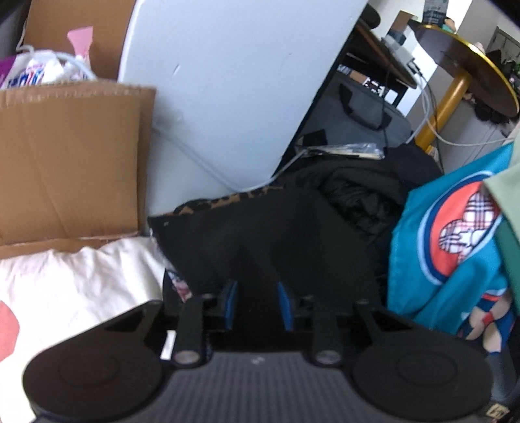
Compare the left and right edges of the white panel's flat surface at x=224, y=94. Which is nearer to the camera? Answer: The left edge
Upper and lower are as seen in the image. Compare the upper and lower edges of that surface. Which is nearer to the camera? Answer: The upper edge
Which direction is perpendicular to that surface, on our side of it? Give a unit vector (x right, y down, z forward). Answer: x=0.35, y=0.73, z=-0.59
